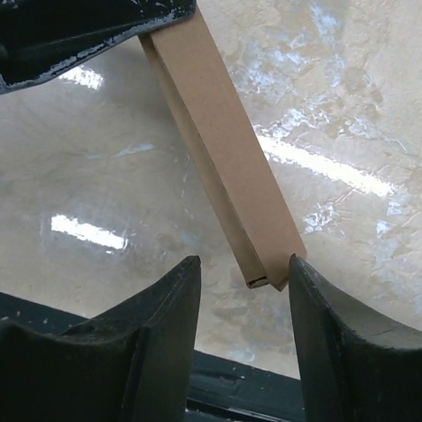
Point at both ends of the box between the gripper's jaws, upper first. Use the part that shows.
[169, 23] and [286, 287]

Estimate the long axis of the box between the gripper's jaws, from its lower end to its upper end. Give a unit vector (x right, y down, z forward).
(-0.41, -0.91, -0.06)

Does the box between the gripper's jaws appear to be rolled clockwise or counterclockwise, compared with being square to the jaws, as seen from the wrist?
CCW

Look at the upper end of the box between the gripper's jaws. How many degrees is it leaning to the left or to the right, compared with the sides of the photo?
left by 24°

